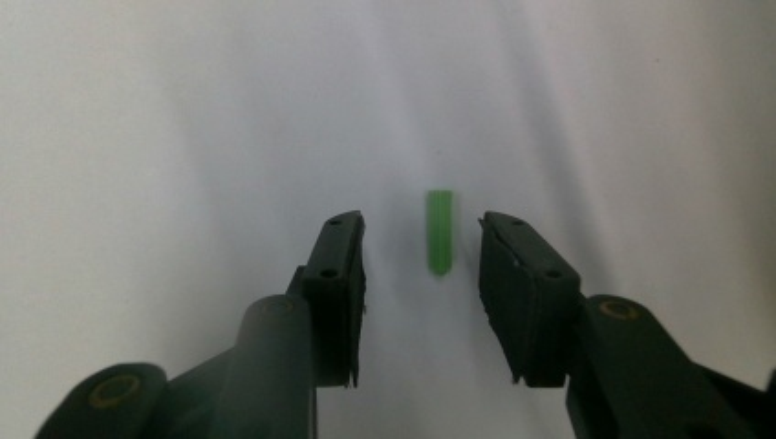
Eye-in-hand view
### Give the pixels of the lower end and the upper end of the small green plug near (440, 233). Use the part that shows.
(440, 275) and (439, 190)

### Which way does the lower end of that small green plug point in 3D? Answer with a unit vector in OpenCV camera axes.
[0.02, 1.00, 0.06]

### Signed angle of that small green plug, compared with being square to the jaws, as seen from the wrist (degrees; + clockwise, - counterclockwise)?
-2

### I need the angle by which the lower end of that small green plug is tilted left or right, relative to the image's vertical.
Right by 1 degree

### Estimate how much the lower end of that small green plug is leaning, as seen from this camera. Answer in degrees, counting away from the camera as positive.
6

